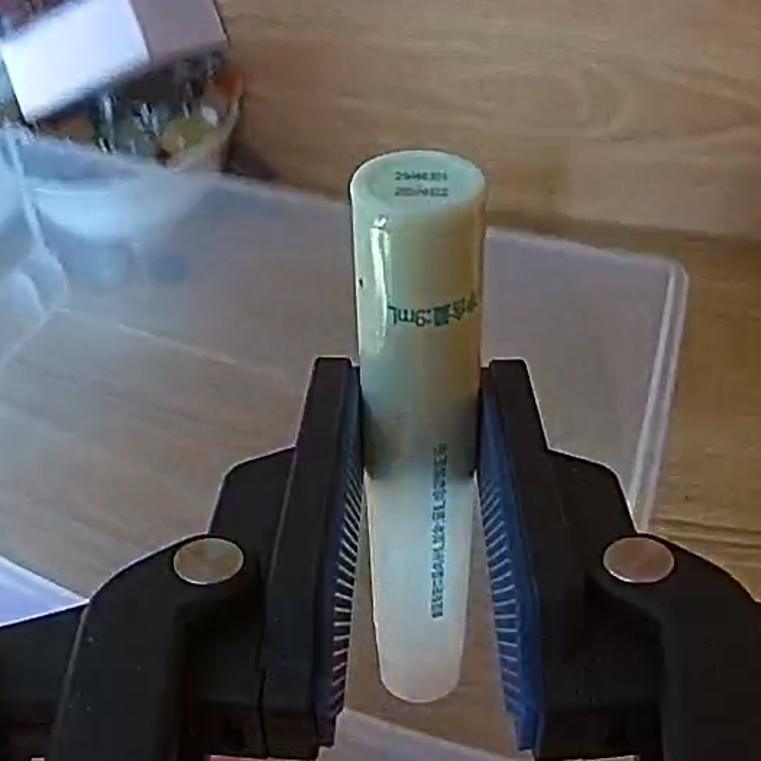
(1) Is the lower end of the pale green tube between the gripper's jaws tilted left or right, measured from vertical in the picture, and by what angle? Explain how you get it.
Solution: Ends: lower [415, 702]; upper [425, 151]
Result: 1° left
